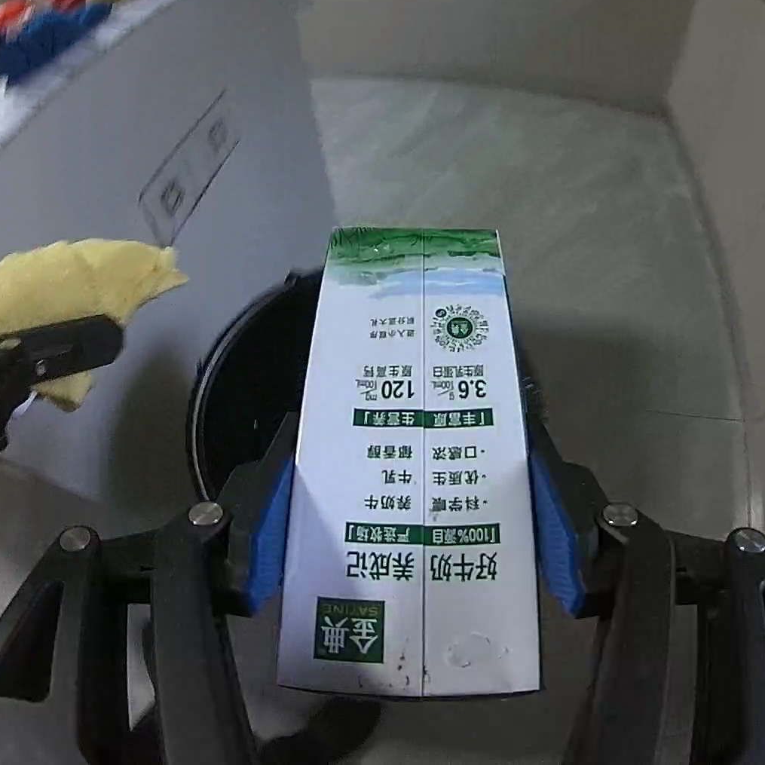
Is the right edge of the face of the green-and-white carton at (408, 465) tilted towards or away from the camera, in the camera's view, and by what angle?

towards the camera by 2°

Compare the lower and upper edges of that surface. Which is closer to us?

the lower edge

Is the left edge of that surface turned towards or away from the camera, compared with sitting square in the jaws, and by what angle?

away from the camera by 2°

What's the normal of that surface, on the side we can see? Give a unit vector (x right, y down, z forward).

[-0.09, -0.49, -0.87]

